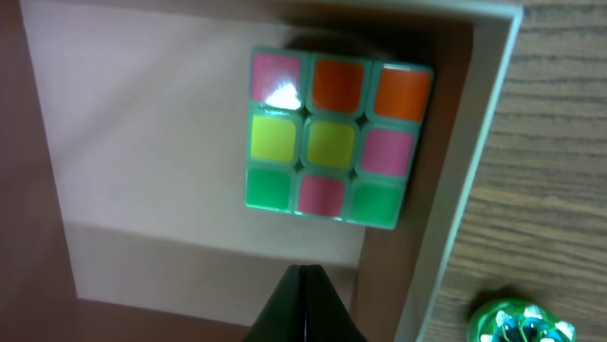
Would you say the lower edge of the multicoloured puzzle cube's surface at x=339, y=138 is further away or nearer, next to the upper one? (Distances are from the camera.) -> Further away
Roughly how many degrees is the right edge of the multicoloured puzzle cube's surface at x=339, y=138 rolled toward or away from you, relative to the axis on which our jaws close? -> 5 degrees toward me
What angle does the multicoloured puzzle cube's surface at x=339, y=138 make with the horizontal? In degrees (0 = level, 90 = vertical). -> 1 degree
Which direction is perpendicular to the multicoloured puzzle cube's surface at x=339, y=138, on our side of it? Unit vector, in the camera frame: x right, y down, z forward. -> (-0.09, 0.33, -0.94)
